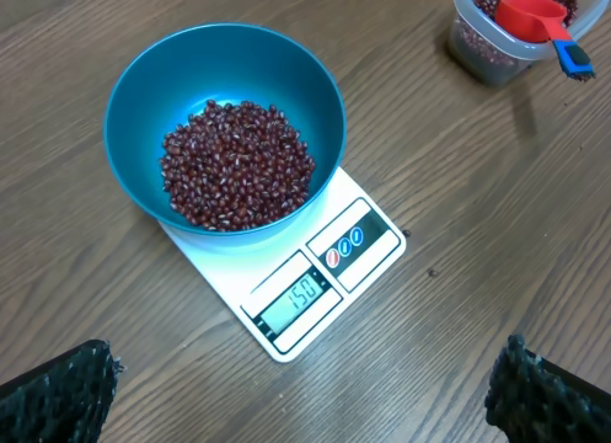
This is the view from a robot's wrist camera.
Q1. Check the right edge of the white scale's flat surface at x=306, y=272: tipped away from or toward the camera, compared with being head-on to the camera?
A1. away from the camera

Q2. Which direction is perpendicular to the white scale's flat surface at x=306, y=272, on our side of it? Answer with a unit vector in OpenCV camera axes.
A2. (0.15, -0.22, -0.96)

